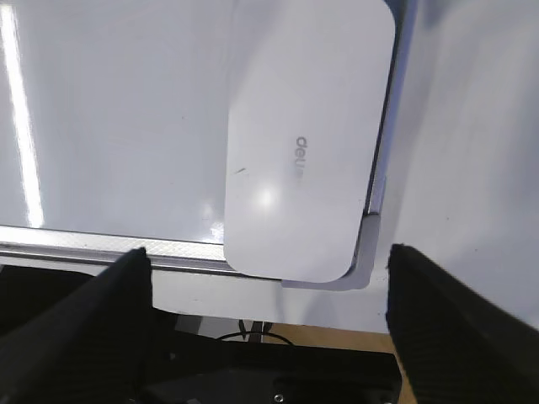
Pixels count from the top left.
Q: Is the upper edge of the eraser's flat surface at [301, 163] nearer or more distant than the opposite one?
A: Nearer
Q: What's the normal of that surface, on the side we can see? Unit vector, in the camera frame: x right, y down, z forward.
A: x=-0.03, y=0.43, z=-0.90
